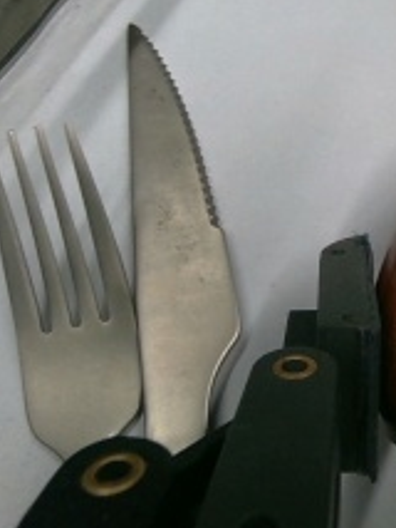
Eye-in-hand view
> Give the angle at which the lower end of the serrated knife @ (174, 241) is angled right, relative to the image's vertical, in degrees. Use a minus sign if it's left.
7
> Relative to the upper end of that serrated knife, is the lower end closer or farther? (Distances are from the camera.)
Closer
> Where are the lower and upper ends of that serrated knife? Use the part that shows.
(200, 447) and (148, 28)
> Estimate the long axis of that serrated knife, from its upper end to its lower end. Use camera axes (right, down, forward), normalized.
(0.13, 0.90, -0.42)
